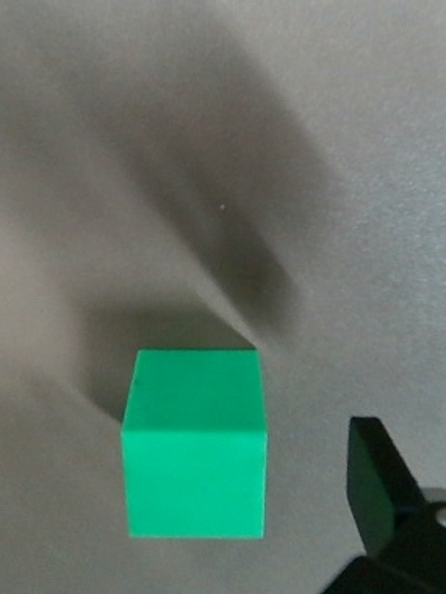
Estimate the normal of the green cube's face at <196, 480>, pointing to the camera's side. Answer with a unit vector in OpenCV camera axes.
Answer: [0.04, 0.41, -0.91]
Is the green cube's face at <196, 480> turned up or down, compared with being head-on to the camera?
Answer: Down.
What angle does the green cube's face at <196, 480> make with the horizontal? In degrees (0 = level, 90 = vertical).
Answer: 3°.
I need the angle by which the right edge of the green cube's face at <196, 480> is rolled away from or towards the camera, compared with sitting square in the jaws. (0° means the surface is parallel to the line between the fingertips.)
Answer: 1° away.
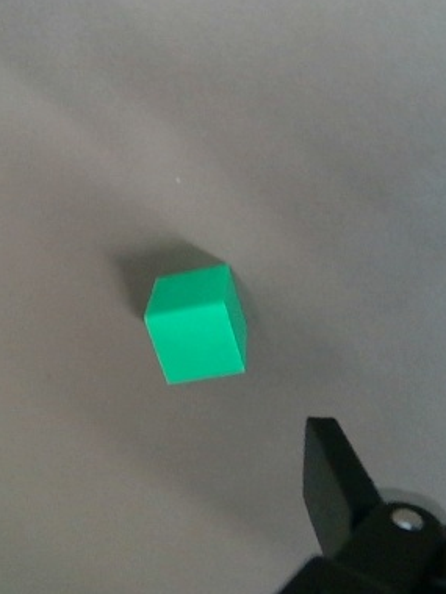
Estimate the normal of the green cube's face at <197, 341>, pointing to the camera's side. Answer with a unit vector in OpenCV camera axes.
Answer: [0.01, 0.49, -0.87]
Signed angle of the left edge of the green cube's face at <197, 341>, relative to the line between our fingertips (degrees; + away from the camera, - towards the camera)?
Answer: 5
